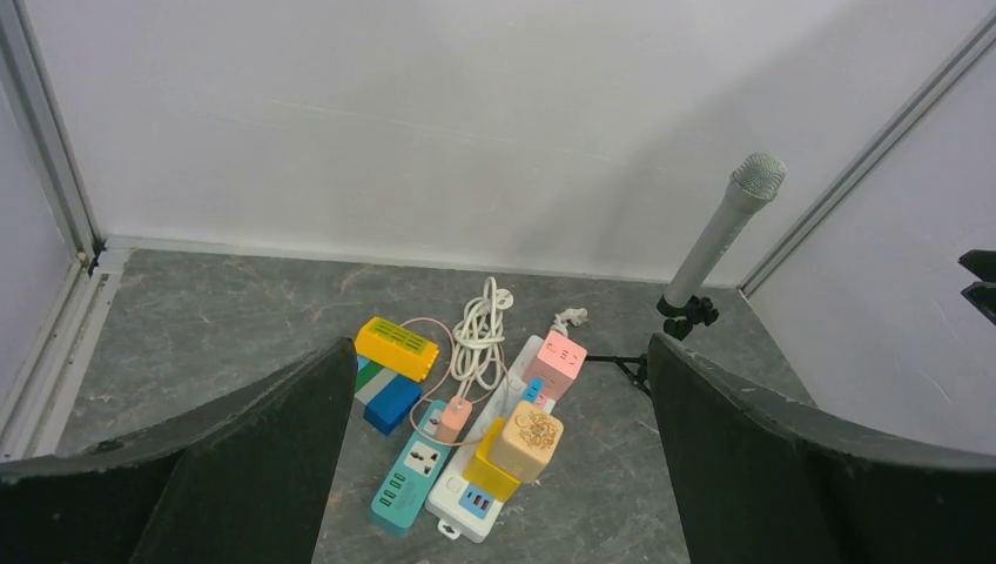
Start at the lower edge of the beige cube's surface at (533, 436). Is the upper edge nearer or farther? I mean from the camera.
Farther.
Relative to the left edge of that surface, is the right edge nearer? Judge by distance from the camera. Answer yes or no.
No.
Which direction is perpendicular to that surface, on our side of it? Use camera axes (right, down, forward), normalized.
x=0.29, y=-0.64, z=-0.71
